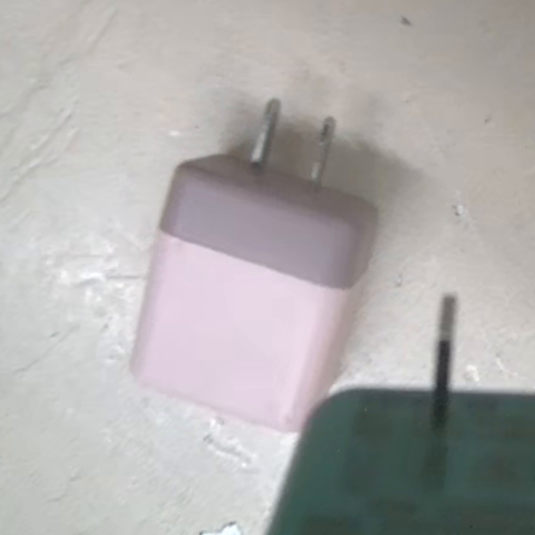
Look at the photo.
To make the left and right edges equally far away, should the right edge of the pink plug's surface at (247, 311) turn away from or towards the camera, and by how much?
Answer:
turn it 19 deg away from the camera
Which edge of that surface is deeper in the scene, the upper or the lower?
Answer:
lower
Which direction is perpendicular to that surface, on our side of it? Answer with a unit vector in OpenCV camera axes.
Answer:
x=-0.29, y=0.22, z=-0.93
